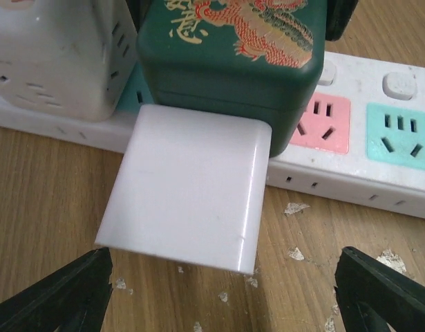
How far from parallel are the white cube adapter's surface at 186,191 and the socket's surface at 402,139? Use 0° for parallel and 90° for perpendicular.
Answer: 1°
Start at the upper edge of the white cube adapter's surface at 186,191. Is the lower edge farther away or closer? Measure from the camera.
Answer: Closer
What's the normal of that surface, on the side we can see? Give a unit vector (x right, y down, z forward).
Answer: [-0.04, -0.40, -0.92]
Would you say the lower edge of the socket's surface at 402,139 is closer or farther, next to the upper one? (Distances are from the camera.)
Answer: Closer
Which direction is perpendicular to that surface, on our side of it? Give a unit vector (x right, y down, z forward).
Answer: [-0.04, -0.42, -0.91]
